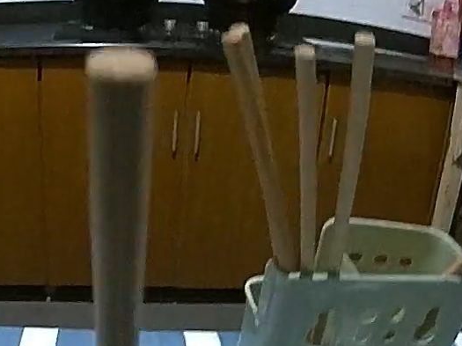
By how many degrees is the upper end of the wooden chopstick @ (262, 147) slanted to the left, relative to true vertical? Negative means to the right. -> 17
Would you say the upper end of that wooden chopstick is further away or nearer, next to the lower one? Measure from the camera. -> nearer
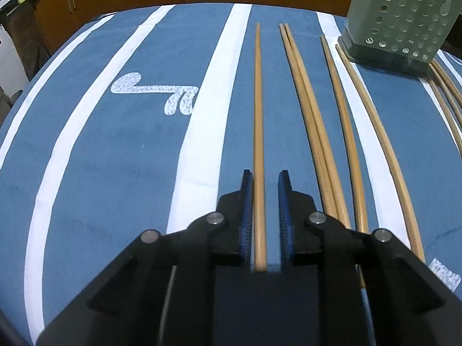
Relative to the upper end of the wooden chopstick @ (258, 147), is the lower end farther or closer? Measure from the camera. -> closer
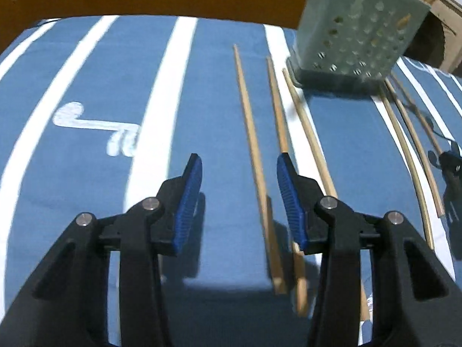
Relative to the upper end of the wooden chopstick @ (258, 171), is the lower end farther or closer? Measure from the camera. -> closer
